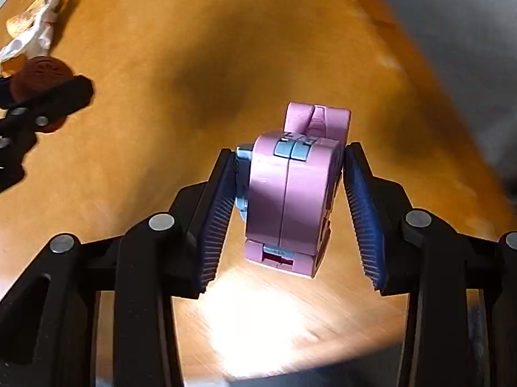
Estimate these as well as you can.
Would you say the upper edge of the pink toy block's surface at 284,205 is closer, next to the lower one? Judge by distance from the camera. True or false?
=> True.
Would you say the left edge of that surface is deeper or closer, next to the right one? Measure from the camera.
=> Deeper.
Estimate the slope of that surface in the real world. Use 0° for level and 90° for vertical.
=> 31°.
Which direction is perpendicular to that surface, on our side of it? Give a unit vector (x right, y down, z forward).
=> [-0.36, 0.46, -0.81]
